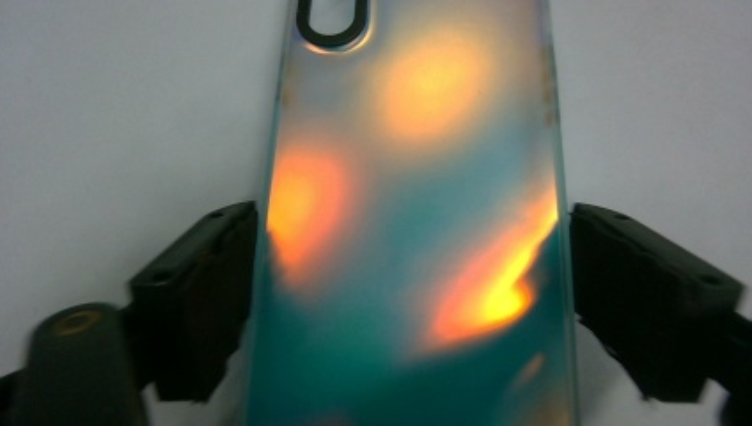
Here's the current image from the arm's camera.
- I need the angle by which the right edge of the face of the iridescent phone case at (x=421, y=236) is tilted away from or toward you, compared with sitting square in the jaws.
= toward by 1 deg
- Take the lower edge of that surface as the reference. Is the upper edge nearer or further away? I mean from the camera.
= further away
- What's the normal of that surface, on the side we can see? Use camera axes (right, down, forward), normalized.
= x=-0.02, y=-0.26, z=-0.97
